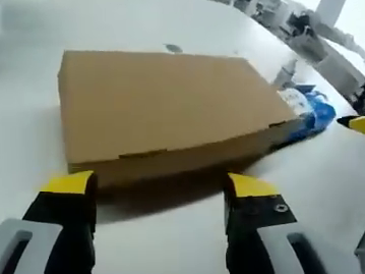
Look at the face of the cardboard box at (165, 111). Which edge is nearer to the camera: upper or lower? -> Lower
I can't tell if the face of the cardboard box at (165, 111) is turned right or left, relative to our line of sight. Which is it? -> Right
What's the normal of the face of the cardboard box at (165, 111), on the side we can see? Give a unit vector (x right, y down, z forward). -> [0.30, -0.60, -0.74]
